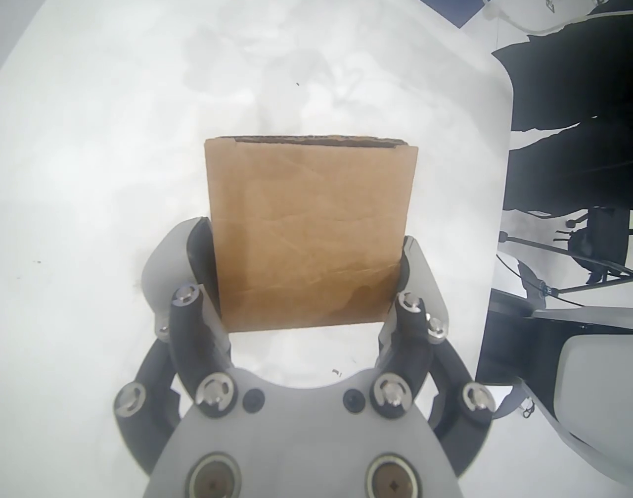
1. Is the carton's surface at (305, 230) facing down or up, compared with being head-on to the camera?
Down
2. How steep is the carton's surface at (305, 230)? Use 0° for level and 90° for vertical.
23°
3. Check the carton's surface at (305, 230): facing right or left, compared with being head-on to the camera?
Right
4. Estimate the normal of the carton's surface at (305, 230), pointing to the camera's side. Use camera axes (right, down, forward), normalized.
[0.18, 0.36, -0.92]
